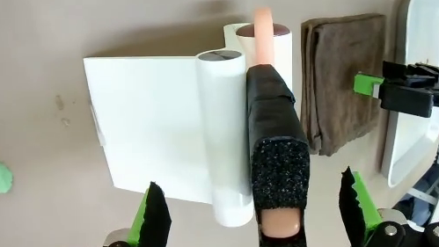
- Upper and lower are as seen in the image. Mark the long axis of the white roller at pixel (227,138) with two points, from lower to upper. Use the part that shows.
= (236,226) and (218,50)
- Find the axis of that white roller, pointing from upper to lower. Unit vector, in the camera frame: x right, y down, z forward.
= (0.10, 0.90, 0.43)
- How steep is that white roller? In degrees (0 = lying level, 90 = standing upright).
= 0 degrees
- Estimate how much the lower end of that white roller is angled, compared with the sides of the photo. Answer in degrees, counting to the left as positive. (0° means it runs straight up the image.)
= -6
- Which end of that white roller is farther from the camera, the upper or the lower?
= lower
